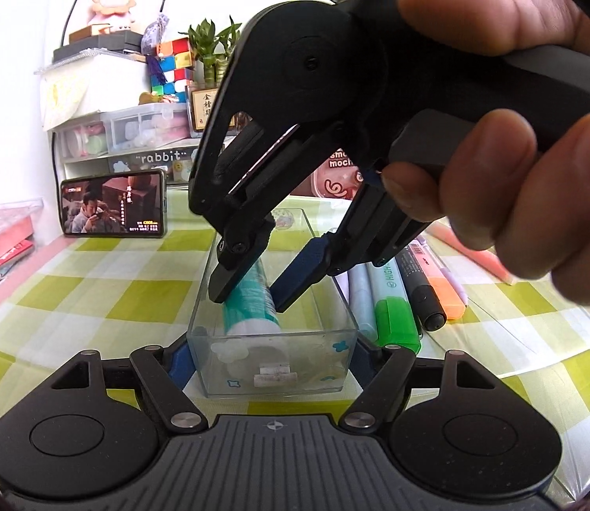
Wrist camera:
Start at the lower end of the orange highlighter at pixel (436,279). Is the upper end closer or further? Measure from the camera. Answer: further
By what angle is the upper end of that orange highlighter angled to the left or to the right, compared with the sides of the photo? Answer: 33° to the left
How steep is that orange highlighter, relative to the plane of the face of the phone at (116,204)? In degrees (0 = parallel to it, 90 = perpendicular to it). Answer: 75°
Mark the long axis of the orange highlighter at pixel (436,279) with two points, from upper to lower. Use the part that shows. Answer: (411,242) and (460,317)
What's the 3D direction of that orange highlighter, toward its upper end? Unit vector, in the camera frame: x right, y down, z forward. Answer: (0.02, -0.47, 0.88)
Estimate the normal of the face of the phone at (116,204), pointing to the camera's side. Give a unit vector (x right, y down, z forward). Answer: (-0.01, 0.23, -0.97)
